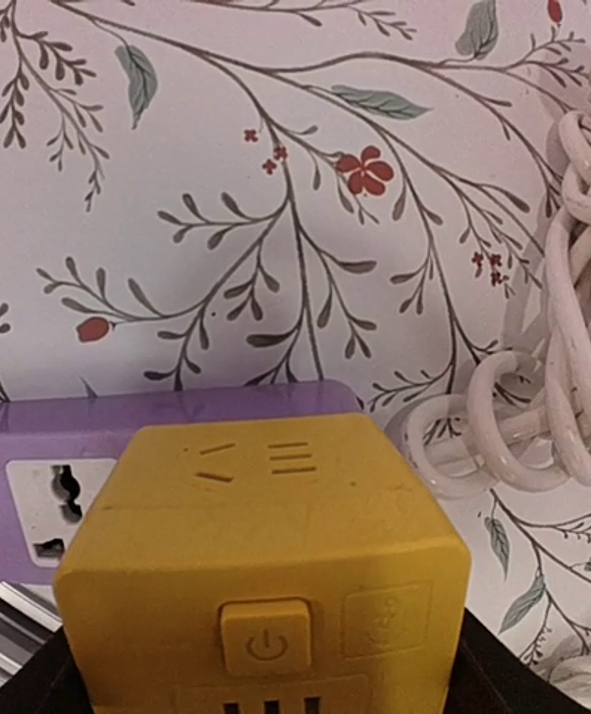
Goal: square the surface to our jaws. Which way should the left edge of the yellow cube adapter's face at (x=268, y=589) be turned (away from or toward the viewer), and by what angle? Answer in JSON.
{"turn": "away", "degrees": 2}
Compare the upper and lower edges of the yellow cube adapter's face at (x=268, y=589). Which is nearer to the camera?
The upper edge.
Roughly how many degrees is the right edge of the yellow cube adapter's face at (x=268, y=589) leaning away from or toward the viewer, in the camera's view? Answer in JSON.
{"direction": "away", "degrees": 3}
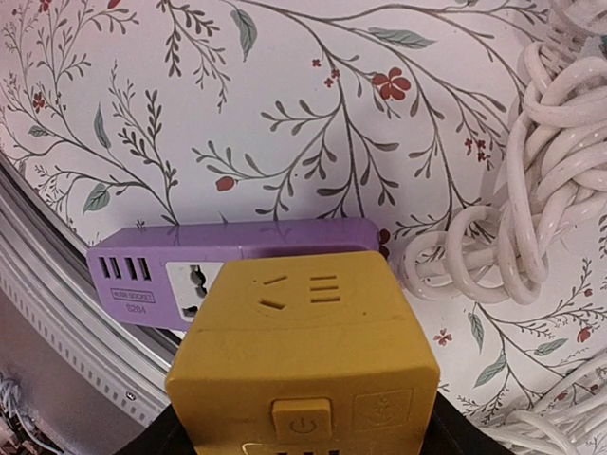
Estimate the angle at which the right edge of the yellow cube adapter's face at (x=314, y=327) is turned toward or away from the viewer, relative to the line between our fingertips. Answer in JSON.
{"direction": "toward", "degrees": 3}
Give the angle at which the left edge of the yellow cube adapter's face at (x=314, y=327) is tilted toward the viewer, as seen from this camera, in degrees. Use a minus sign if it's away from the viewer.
-5
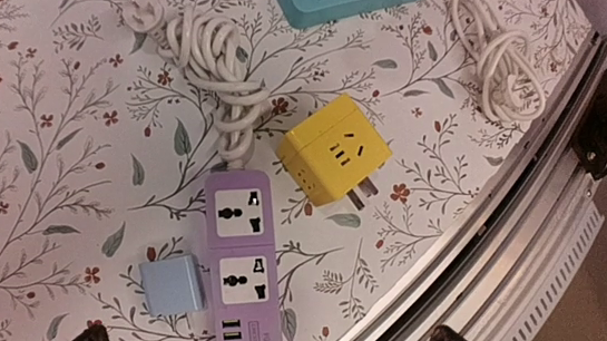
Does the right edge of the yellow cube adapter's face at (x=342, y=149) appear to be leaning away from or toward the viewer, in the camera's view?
Away.
